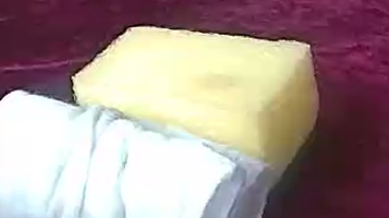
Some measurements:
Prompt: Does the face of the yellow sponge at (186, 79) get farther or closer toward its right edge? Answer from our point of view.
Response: Closer.

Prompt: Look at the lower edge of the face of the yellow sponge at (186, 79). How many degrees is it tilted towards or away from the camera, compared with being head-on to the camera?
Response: Towards by 58 degrees.

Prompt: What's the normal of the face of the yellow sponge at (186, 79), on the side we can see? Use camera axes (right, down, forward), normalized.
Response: (-0.17, -0.81, -0.56)

